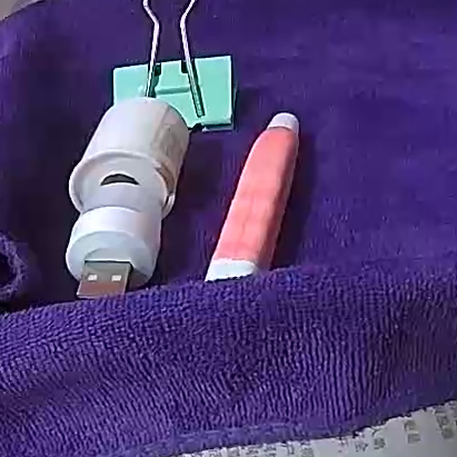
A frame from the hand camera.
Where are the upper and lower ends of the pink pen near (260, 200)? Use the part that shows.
(287, 114) and (234, 287)
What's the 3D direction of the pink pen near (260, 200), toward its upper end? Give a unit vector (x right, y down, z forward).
x=0.20, y=-0.64, z=0.74
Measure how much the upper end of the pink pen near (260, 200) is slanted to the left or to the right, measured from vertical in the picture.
Right by 17 deg
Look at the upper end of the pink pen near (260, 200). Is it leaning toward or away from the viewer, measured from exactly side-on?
Away
